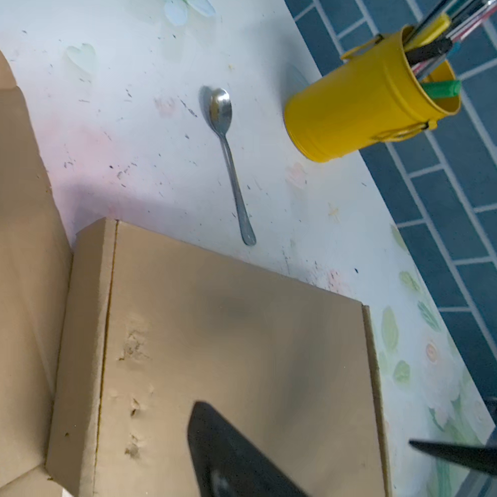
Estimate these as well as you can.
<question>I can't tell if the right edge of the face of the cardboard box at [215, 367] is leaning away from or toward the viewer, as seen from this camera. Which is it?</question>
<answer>Away.</answer>
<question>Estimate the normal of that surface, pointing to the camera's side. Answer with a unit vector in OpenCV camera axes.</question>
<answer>[0.78, -0.20, -0.59]</answer>
